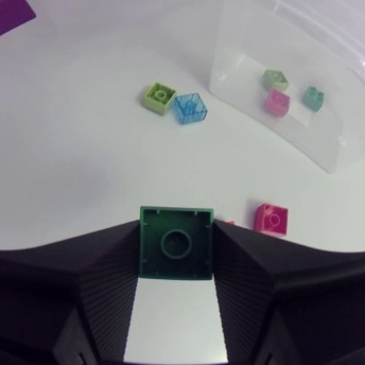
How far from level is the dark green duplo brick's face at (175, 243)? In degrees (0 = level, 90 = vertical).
19 degrees
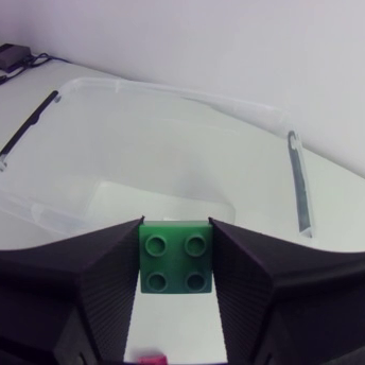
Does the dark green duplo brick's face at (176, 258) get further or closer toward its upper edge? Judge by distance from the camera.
closer
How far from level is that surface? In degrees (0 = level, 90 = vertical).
41 degrees
